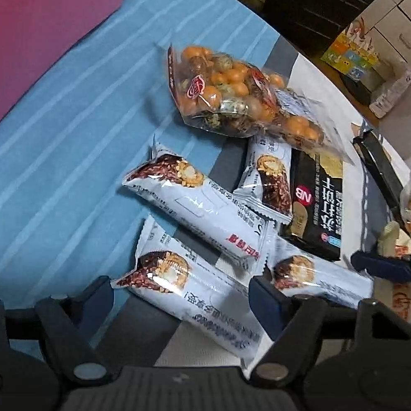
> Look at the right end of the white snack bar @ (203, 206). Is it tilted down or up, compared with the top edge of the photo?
Down
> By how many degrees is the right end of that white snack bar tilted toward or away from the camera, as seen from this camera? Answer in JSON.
{"direction": "away", "degrees": 12}
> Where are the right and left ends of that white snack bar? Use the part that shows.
(268, 255) and (138, 158)
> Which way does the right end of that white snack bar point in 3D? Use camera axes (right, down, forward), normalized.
(0.78, 0.59, 0.20)
